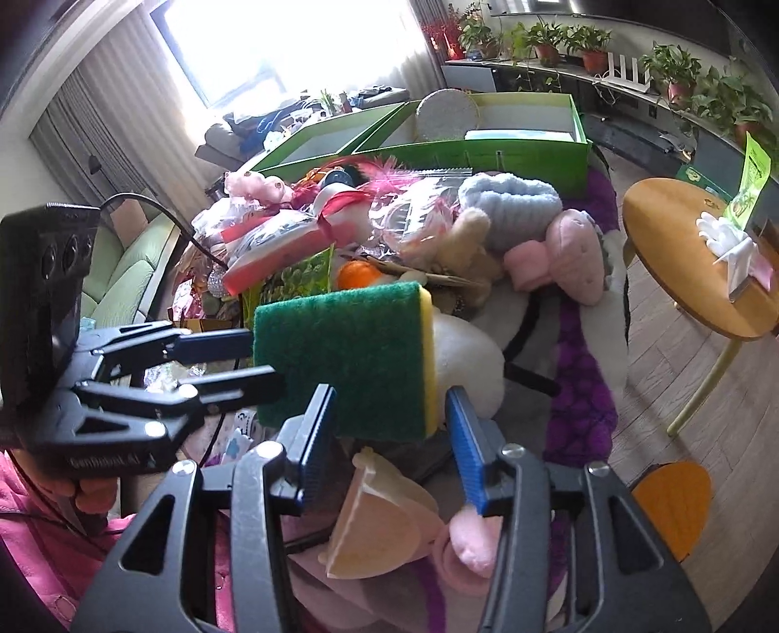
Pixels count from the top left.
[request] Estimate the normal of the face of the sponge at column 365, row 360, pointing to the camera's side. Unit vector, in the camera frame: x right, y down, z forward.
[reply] x=-0.40, y=-0.12, z=-0.91
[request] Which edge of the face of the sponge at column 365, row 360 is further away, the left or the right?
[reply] left
